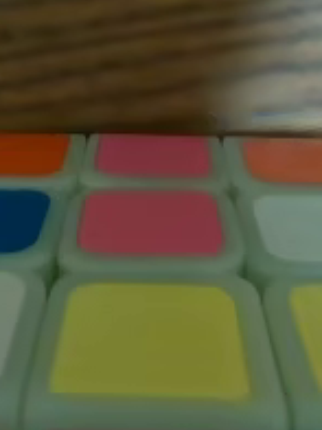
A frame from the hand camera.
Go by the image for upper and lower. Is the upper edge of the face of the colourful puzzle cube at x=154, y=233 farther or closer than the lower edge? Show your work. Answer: Normal (right, down, forward): (0.03, -0.87, -0.50)
Result: Farther
